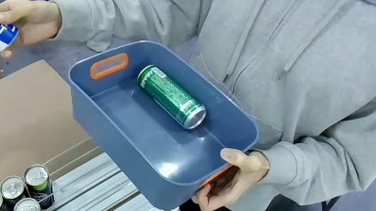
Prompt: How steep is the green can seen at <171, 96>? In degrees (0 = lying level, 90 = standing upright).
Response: 1°.

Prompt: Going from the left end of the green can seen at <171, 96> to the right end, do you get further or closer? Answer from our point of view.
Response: Closer.

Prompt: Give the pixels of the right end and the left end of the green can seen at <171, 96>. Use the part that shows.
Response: <199, 123> and <142, 70>

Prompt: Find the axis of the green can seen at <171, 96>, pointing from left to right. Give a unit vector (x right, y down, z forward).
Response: x=0.65, y=0.62, z=-0.44

